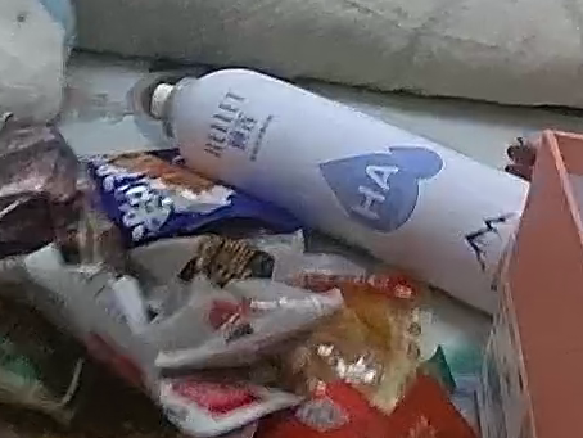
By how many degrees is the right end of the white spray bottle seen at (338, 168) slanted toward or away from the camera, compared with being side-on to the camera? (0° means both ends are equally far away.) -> 22 degrees toward the camera.
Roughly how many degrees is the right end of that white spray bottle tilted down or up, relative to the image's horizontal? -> 25 degrees down.
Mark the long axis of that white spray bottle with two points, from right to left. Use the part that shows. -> (521, 257) and (151, 87)
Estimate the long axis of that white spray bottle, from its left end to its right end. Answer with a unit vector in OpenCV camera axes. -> (0.83, 0.40, -0.39)
